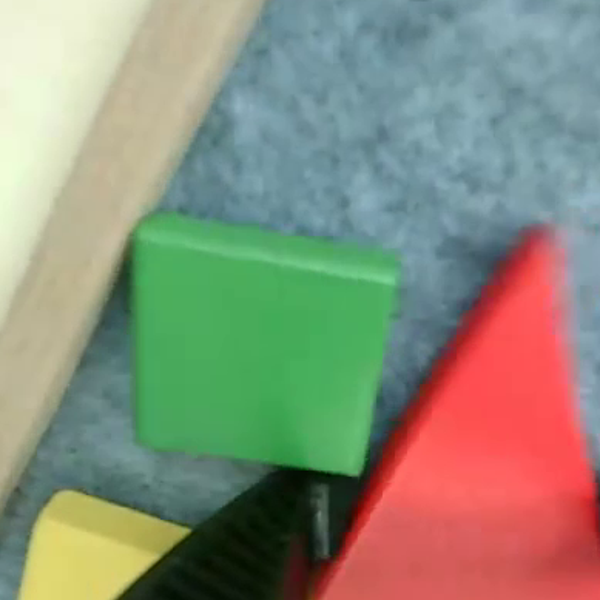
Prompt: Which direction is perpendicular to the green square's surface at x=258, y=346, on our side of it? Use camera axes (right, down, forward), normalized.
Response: (-0.20, 0.40, -0.90)

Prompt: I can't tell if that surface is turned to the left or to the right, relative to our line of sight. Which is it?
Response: To the left

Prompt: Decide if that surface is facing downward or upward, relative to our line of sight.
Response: Downward

